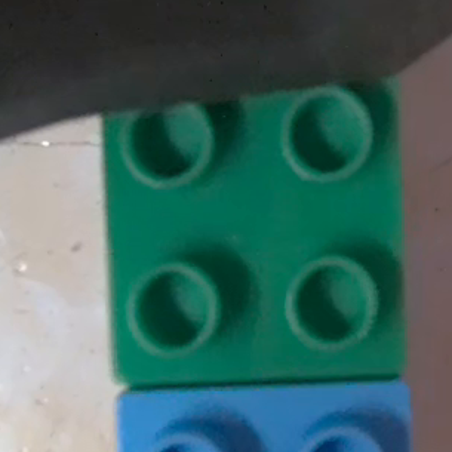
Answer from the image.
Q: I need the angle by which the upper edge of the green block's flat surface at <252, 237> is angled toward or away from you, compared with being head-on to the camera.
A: 0°
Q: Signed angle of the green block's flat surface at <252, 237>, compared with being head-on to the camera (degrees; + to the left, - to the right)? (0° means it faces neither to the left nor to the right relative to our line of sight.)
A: 0
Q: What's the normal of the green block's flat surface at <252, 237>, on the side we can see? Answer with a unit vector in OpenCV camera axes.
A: (-0.03, 0.00, -1.00)
